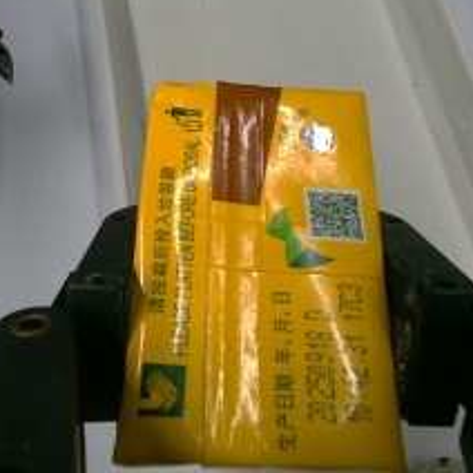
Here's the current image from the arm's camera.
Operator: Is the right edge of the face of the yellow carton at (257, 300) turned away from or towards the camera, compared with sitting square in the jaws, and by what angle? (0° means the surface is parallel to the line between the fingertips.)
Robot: Towards by 1°
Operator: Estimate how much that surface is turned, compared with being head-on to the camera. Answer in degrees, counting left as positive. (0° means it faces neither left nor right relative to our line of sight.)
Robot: -6
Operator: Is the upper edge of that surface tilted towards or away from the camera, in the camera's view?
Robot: Away
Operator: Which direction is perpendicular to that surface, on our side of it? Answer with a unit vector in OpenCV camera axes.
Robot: [0.06, -0.29, -0.95]
